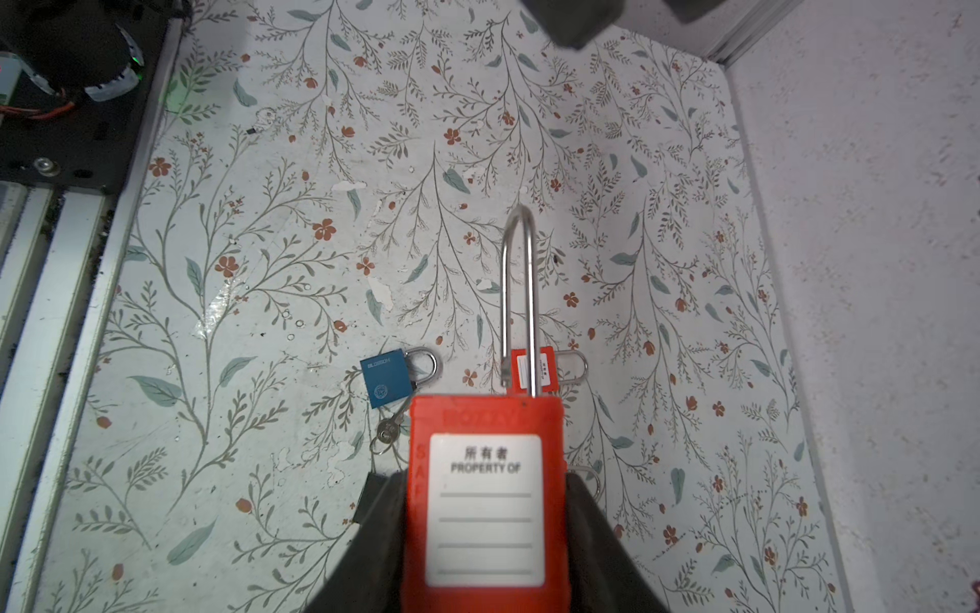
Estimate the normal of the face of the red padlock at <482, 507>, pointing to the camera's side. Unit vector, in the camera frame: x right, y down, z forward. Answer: x=0.04, y=-0.19, z=-0.98
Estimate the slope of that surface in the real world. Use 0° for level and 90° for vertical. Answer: 16 degrees
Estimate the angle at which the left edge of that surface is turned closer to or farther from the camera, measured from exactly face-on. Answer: Closer to the camera by 1 degree
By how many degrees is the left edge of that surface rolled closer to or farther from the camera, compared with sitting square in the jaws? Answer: Closer to the camera by 1 degree
